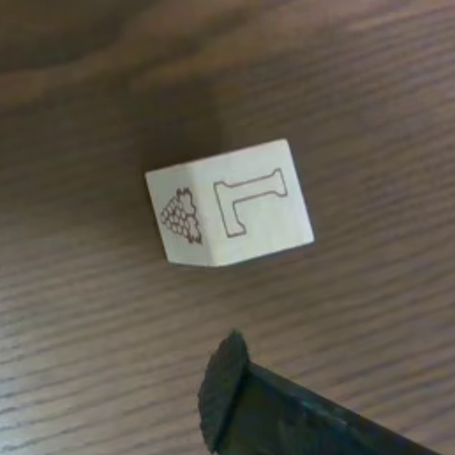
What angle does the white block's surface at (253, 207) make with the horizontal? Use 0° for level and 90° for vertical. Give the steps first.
Normal (right, down, forward): (0.51, -0.03, -0.86)
Up: (0.53, -0.03, -0.85)
Result: 1°
